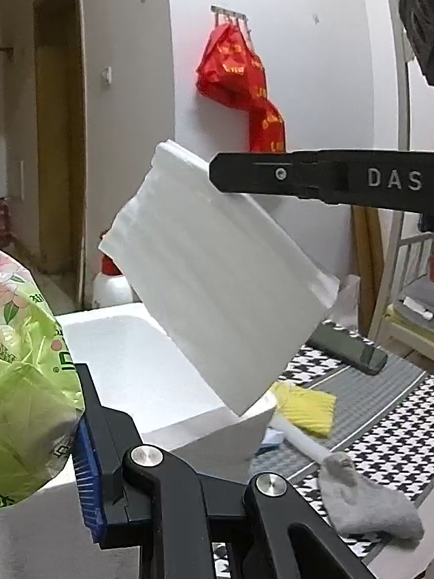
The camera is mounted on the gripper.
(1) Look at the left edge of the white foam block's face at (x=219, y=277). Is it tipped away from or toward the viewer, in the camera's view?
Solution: away from the viewer
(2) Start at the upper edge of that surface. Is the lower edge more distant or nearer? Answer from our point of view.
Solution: more distant
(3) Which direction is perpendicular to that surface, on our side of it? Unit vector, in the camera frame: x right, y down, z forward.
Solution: (-0.39, 0.18, -0.90)
